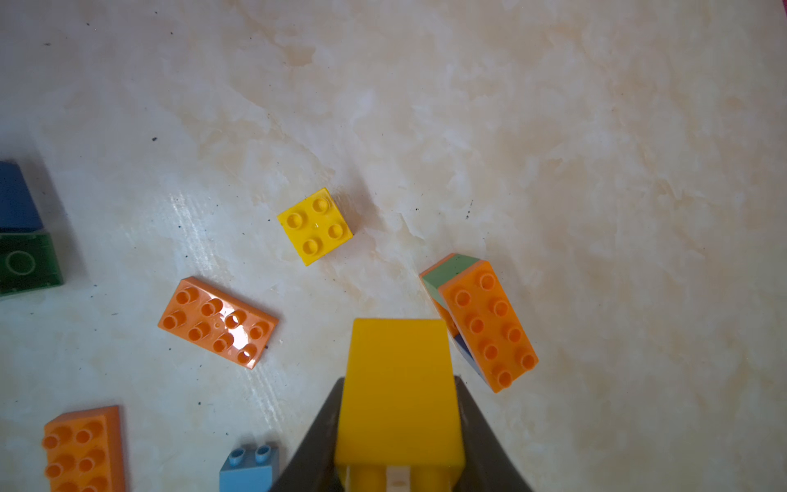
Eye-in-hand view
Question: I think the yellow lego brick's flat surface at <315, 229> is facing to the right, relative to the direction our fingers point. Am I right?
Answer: Yep

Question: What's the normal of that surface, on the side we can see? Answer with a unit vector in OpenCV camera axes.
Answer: x=0.15, y=0.04, z=-0.99

